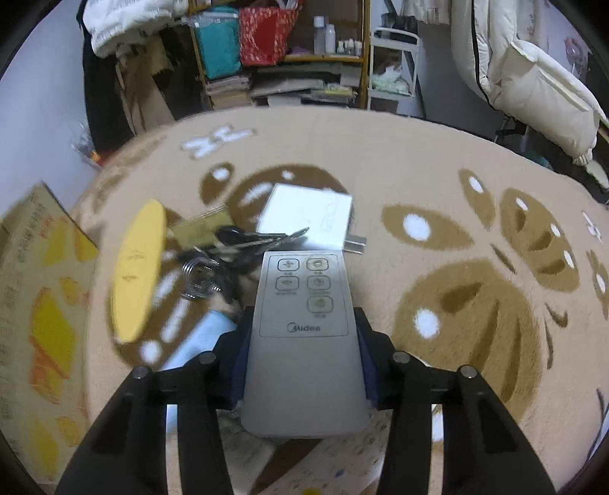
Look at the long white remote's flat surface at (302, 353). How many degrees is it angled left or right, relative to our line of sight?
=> 5 degrees left
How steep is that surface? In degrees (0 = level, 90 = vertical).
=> 16 degrees
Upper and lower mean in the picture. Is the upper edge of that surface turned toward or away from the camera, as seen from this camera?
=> away
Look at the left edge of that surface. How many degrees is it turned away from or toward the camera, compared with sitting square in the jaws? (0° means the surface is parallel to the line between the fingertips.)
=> 4 degrees away
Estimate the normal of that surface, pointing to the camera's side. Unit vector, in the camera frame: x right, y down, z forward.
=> x=-0.07, y=-0.76, z=-0.64
